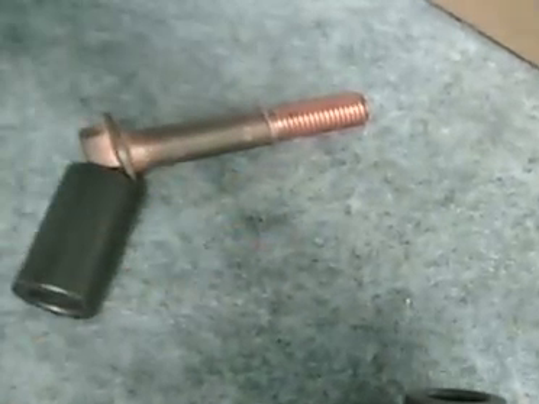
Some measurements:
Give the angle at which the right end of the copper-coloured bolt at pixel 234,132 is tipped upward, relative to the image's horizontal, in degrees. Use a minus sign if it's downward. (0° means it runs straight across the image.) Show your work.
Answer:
Ends: right 367,107; left 88,161
Result: 11
